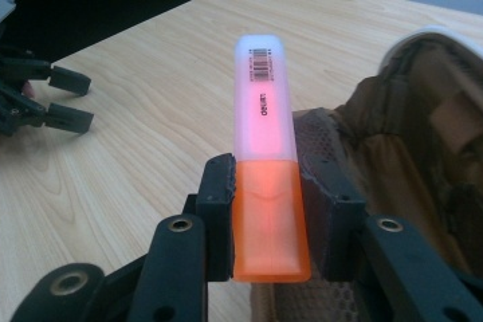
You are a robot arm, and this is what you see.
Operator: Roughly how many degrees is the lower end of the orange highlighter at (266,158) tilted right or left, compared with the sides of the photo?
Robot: 3° right
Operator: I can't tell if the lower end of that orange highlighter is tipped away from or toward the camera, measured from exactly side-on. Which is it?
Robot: toward
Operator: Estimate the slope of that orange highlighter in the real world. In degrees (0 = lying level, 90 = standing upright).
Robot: 11°
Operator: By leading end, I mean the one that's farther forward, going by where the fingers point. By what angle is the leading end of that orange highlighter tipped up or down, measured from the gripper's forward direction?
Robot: 43° up
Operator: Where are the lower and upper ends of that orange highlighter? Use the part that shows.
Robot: (273,282) and (259,34)
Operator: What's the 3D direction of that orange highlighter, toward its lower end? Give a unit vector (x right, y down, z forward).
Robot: (0.00, 0.87, -0.50)
